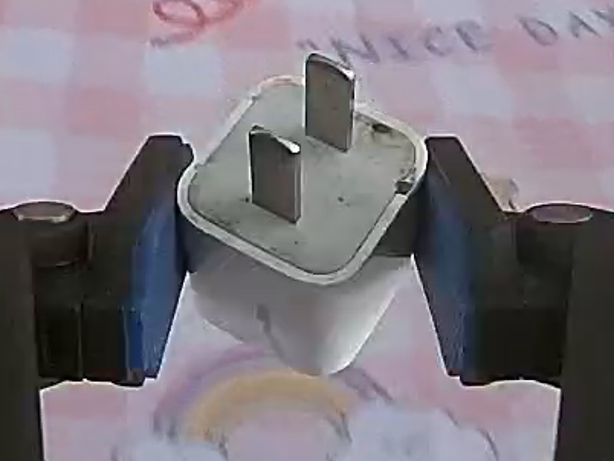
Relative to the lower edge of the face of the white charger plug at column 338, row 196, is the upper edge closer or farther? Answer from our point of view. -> farther
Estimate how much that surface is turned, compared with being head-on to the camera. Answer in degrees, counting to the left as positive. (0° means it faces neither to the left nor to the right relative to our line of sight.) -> -2
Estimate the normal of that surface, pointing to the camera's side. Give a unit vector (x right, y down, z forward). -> x=0.01, y=-0.51, z=-0.86
